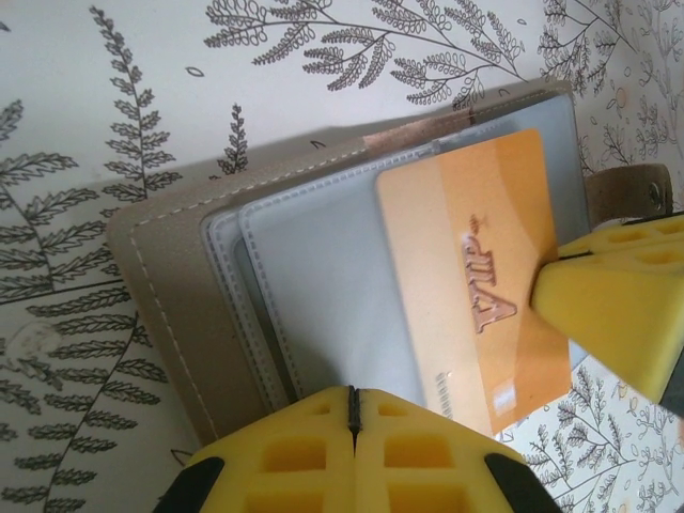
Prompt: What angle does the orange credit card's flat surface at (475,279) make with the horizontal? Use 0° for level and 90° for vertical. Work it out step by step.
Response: Normal (right, down, forward): (0.44, 0.12, -0.89)
Up: (0.56, 0.05, -0.83)
Result: 9°

